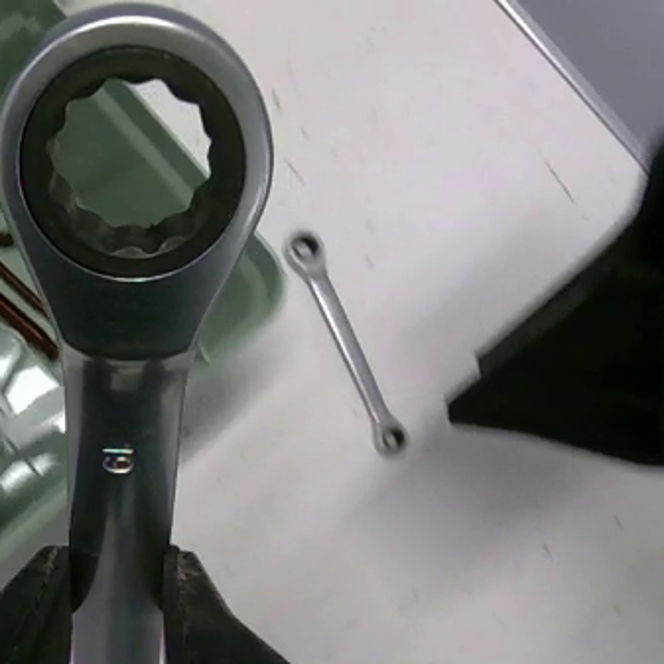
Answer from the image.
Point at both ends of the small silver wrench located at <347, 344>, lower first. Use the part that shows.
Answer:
<397, 453> and <296, 233>
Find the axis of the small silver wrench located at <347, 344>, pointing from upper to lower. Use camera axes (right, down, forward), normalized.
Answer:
[0.42, 0.90, -0.12]
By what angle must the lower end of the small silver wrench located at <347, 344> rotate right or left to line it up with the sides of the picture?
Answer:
Turn it 25° left.
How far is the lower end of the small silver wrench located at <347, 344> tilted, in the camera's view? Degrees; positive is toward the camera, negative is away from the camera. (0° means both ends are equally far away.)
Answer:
6
